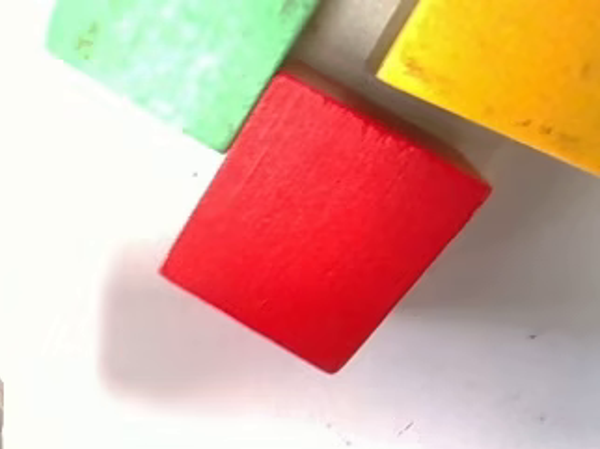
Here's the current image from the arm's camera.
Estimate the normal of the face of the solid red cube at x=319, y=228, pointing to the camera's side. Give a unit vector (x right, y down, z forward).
x=0.01, y=0.21, z=-0.98
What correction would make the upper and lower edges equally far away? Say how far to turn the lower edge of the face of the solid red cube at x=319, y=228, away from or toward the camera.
Turn it toward the camera by 13 degrees.
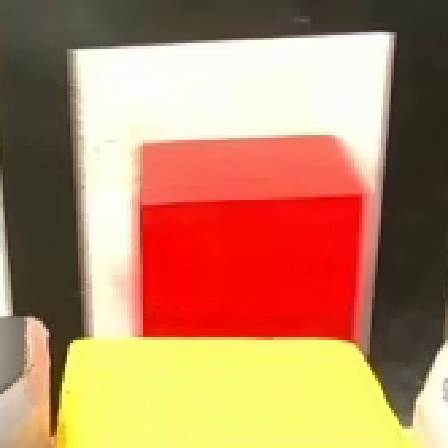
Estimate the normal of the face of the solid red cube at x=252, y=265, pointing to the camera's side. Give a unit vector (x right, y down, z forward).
x=0.12, y=0.31, z=-0.94
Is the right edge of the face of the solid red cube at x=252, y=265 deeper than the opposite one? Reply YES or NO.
YES
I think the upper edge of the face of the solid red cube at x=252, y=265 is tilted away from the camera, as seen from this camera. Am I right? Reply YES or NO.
NO
